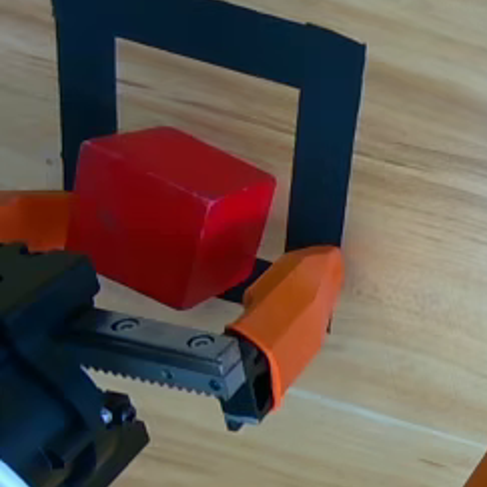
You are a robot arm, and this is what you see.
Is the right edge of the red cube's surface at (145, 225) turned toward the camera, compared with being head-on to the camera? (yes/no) Yes
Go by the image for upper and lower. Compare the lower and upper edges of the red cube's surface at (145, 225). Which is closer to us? Upper
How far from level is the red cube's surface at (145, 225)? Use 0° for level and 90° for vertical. 3 degrees
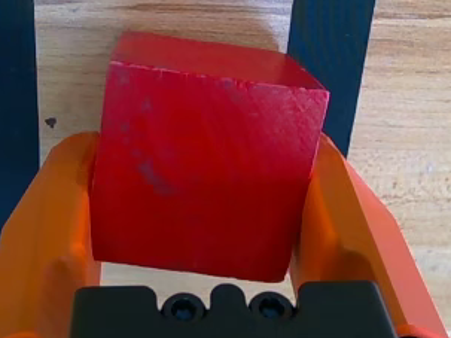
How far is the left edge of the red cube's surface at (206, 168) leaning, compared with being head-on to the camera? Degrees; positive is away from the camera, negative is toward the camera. -5
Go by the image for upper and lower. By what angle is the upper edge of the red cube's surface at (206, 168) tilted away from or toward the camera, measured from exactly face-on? Toward by 25 degrees
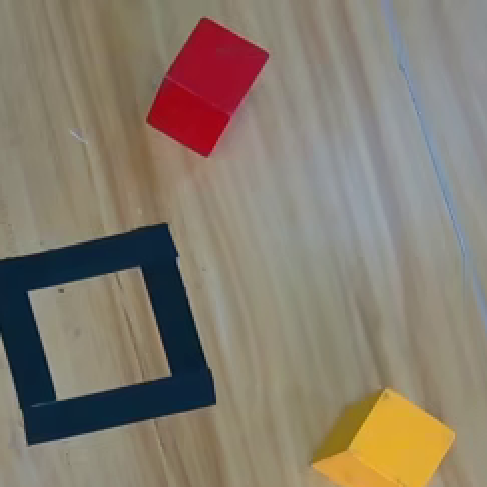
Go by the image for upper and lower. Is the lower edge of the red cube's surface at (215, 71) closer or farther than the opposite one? Closer
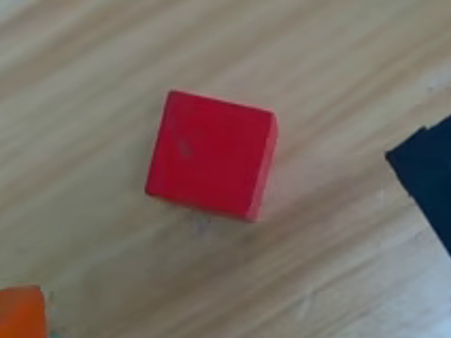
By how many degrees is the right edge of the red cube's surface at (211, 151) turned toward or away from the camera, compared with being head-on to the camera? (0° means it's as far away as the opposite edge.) Toward by 8 degrees
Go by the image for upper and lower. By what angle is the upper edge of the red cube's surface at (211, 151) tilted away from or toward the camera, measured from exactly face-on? Away by 9 degrees
